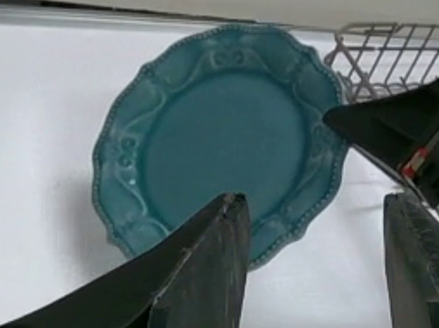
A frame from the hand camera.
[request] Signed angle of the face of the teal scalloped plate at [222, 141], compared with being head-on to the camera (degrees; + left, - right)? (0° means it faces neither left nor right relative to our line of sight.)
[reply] 18
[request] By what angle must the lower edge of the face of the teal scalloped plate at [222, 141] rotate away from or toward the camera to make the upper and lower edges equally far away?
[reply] Turn it away from the camera by 14 deg.
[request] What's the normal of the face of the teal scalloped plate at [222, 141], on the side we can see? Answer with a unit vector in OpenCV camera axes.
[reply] [-0.30, -0.20, -0.93]
